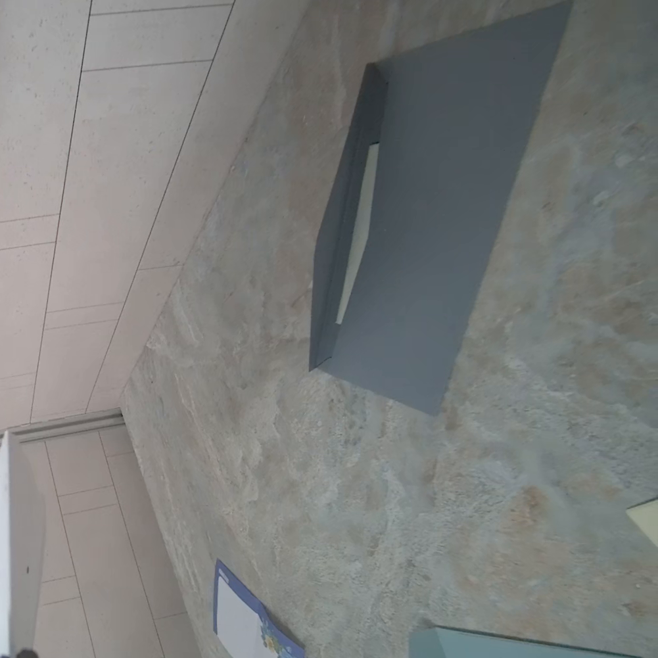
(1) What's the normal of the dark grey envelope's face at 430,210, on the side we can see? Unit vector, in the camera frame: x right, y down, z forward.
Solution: x=-0.72, y=0.11, z=-0.68
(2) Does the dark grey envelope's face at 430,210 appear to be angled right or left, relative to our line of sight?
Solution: Left.
